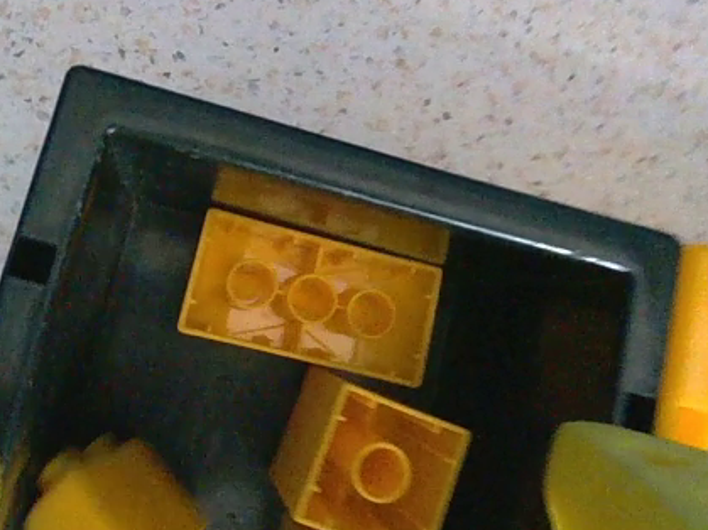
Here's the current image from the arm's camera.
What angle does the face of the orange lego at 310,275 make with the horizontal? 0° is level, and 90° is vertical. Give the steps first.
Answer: Normal (right, down, forward): x=0.19, y=0.05, z=-0.98
Up: x=0.26, y=-0.05, z=-0.96
Result: 7°
